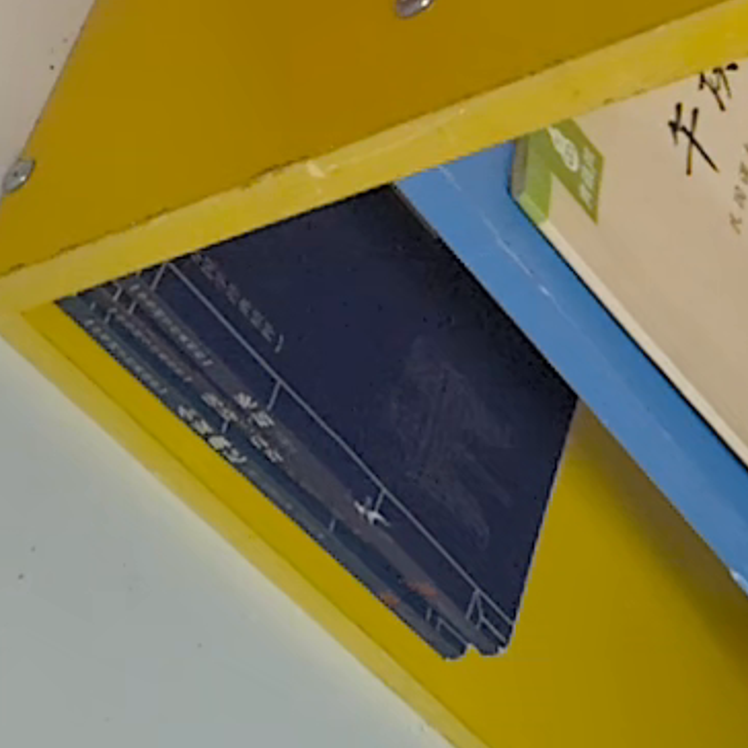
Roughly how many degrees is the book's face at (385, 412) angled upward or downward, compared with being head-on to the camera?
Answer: 10° up
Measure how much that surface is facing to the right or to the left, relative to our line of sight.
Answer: 50° right
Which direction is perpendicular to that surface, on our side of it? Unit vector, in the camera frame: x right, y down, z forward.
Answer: [0.76, -0.13, -0.64]
